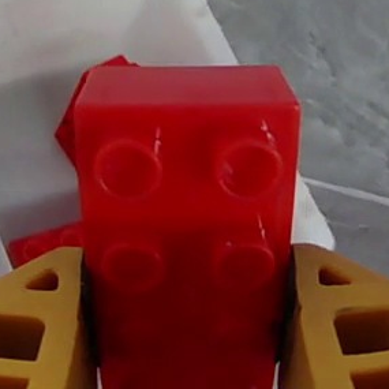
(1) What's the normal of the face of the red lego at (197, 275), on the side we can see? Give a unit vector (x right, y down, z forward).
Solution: x=0.03, y=0.42, z=-0.91
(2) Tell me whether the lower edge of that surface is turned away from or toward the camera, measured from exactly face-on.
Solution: Away
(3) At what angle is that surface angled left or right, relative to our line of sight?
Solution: 2 degrees right
